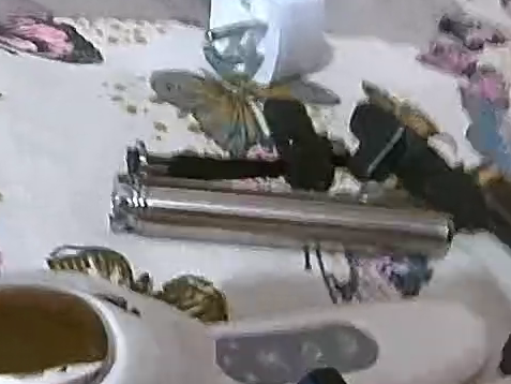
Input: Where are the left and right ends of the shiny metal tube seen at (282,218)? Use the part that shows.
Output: (111,202) and (452,235)
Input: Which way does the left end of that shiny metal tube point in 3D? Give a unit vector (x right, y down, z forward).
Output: (-0.93, -0.10, -0.35)
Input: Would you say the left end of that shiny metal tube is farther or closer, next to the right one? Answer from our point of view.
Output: closer
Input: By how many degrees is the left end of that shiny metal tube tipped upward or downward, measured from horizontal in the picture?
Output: upward by 5 degrees
